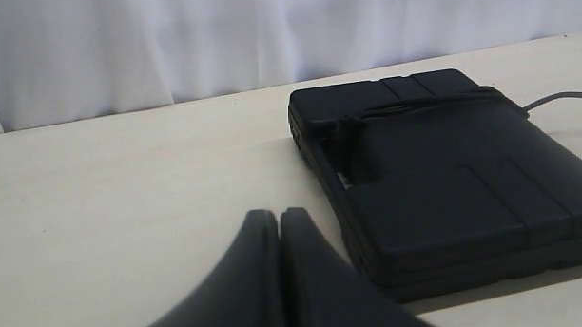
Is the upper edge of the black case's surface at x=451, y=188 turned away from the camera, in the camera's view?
Yes.

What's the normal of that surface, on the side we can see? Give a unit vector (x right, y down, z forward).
[-0.09, -0.78, -0.62]

